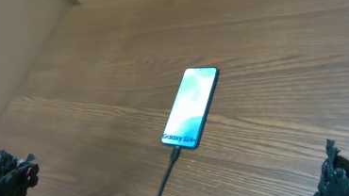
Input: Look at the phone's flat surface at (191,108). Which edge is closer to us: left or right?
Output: right
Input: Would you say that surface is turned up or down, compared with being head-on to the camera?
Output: up
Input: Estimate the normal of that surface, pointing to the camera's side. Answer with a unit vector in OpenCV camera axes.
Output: x=-0.52, y=-0.47, z=-0.71
